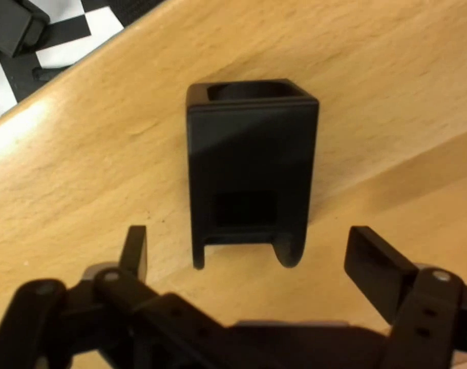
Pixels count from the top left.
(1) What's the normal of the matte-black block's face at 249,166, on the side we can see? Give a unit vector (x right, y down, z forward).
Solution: x=0.11, y=0.42, z=-0.90
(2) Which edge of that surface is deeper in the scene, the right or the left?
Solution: Right.
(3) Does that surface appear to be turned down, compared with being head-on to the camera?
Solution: Yes.
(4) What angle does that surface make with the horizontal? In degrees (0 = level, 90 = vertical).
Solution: 0°.
